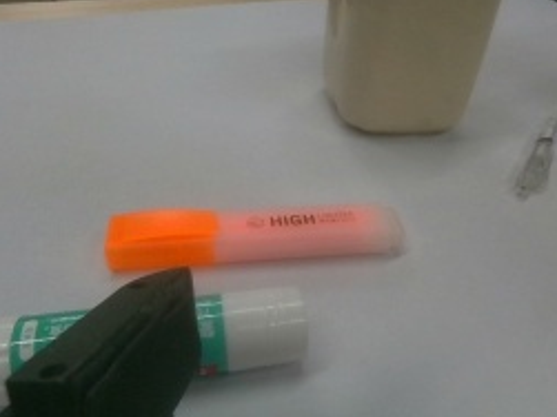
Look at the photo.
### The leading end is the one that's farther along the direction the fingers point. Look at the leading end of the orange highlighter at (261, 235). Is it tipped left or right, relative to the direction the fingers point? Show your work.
Ends: right (402, 228); left (104, 242)
Axis, left to right (right, down, forward): [0.99, -0.04, 0.11]
Fingers: [0.16, -0.20, 0.96]
Result: Right.

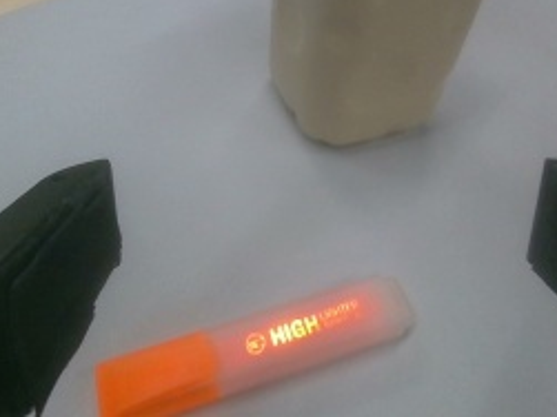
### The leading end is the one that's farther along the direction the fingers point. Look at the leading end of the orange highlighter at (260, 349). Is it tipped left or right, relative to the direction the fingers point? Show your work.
Ends: right (408, 303); left (98, 398)
Axis, left to right (right, down, forward): [0.94, -0.22, 0.25]
Fingers: [-0.01, -0.41, 0.91]
Result: Right.

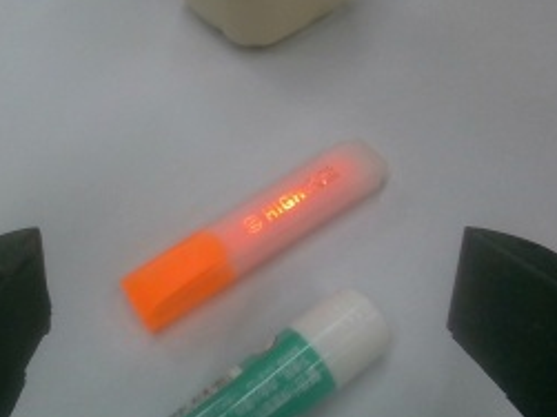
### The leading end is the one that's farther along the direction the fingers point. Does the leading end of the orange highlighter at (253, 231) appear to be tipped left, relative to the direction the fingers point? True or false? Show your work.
Ends: right (376, 150); left (134, 309)
Axis, left to right (right, down, forward): [0.78, -0.52, 0.34]
Fingers: [-0.15, -0.28, 0.95]
Result: False.

